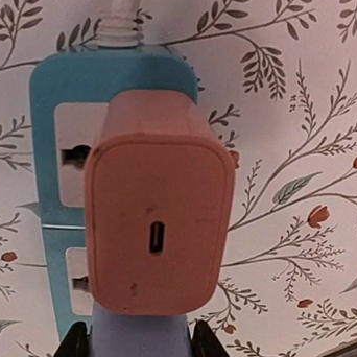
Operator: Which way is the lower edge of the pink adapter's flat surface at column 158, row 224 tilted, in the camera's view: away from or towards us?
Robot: Away
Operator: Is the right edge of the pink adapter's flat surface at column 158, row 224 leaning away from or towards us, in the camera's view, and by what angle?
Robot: Away by 2 deg
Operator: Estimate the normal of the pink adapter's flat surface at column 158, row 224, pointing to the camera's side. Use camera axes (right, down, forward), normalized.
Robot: (0.08, 0.41, -0.91)
